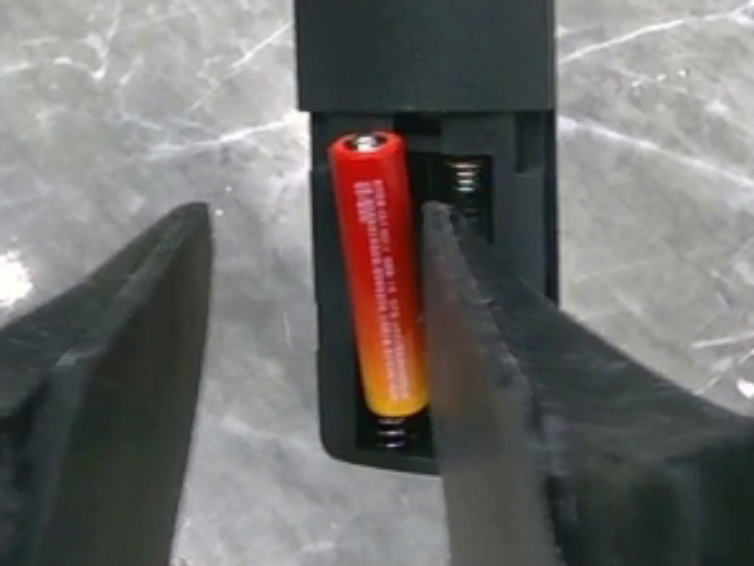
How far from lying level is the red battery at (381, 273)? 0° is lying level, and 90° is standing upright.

33 degrees.

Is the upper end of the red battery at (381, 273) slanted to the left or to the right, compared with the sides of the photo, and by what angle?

6 degrees left.

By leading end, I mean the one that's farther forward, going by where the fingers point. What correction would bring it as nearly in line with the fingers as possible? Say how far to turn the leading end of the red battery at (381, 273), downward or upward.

Turn it 47 degrees down.

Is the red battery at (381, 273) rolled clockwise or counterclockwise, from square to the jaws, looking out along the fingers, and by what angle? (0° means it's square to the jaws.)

9 degrees CCW.

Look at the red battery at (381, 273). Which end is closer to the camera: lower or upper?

Upper.

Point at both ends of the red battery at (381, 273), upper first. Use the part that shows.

(366, 132) and (398, 420)

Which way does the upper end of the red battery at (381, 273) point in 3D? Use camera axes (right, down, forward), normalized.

x=-0.10, y=-0.95, z=-0.30

